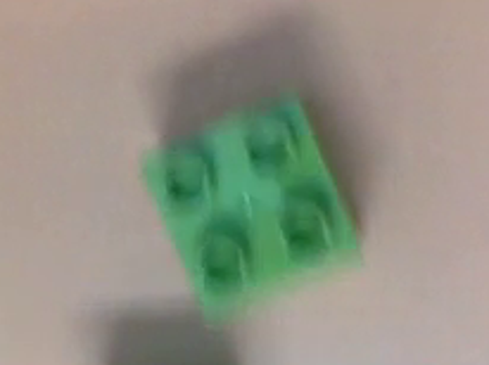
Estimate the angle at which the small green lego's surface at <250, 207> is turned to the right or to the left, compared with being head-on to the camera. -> Left by 7 degrees.
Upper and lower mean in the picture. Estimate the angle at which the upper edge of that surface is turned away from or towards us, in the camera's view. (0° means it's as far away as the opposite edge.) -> Towards by 5 degrees.
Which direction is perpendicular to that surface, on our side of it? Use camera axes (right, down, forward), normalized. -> x=-0.13, y=0.07, z=-0.99
